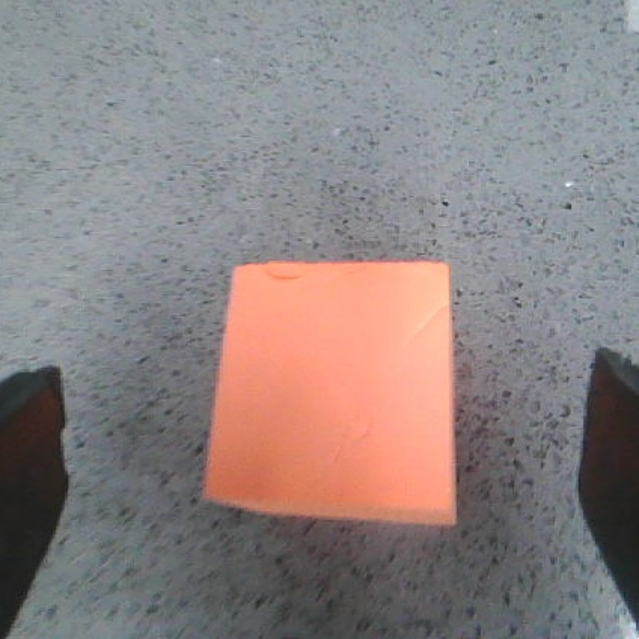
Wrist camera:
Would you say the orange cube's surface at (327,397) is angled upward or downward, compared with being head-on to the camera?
Up.
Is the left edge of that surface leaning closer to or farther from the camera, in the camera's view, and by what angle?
7 deg farther.
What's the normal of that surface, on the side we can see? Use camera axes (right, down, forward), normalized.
(-0.13, -0.34, -0.93)
